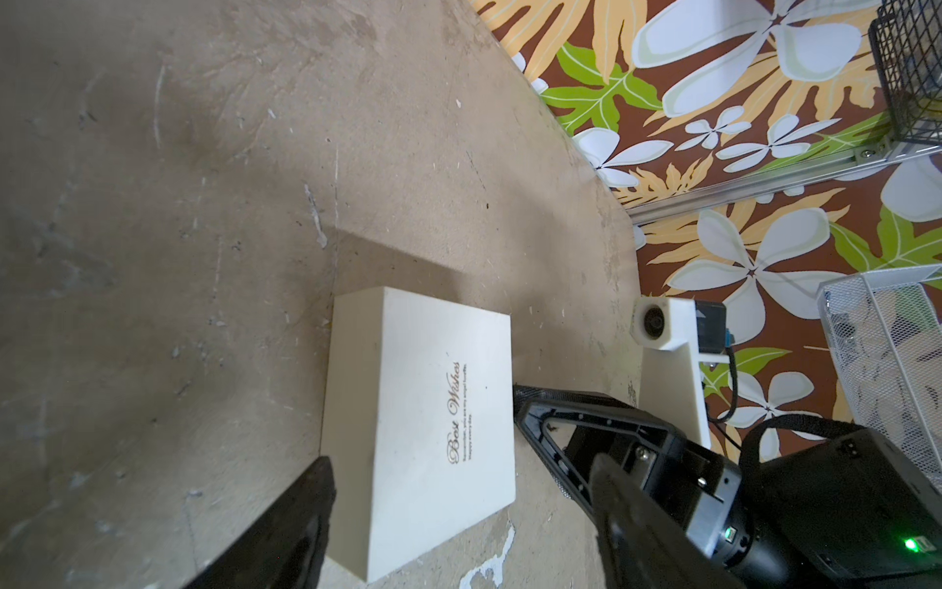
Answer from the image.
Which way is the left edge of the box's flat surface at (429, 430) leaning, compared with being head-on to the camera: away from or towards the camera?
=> Towards.
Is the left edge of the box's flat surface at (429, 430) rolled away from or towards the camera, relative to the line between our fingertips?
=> Towards.
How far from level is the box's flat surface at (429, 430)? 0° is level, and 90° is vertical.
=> 1°.
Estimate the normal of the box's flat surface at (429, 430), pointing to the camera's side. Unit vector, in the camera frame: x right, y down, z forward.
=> x=0.78, y=-0.13, z=-0.61
